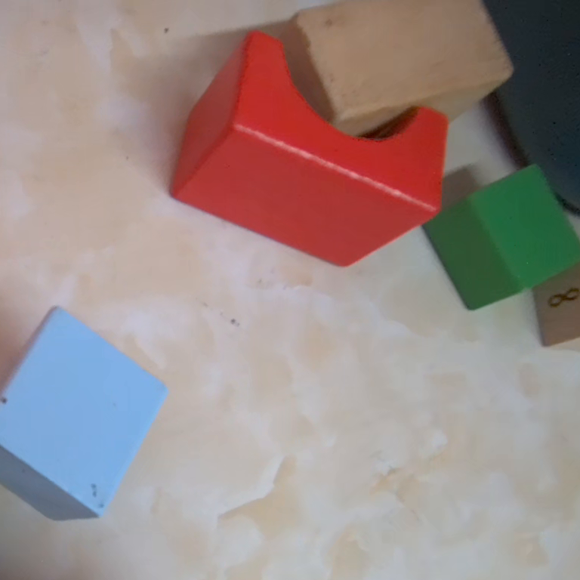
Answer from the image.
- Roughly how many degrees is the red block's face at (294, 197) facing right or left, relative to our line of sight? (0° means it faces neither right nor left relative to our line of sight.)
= 5 degrees left
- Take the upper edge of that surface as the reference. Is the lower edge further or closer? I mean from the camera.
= further
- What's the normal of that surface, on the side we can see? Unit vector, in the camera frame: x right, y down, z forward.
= (-0.08, 0.84, -0.53)
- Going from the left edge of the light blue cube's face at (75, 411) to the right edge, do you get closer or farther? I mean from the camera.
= farther
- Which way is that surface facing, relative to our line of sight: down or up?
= up
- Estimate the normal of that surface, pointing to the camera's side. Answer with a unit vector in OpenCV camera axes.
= (0.62, -0.37, -0.69)
